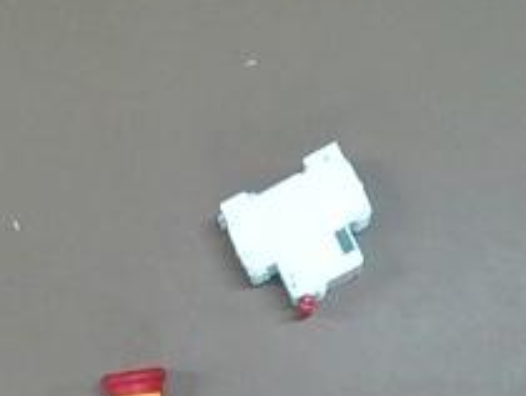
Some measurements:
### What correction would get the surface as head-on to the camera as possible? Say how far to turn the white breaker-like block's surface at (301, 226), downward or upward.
Turn it down by 12°.

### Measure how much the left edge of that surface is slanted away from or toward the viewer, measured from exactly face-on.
Away by 1°.

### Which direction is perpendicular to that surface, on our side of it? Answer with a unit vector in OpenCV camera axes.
[-0.05, -0.23, -0.97]

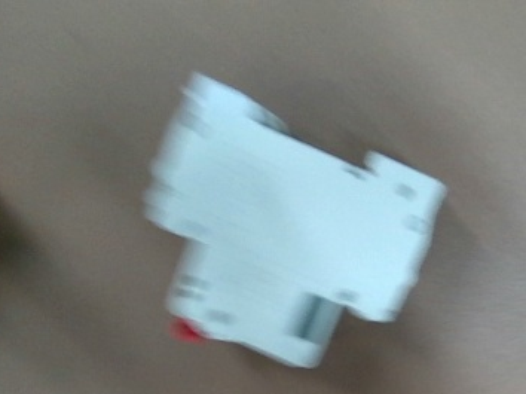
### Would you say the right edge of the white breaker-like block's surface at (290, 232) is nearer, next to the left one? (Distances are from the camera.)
Yes.

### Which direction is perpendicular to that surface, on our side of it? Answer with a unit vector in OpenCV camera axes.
[-0.24, -0.01, -0.97]

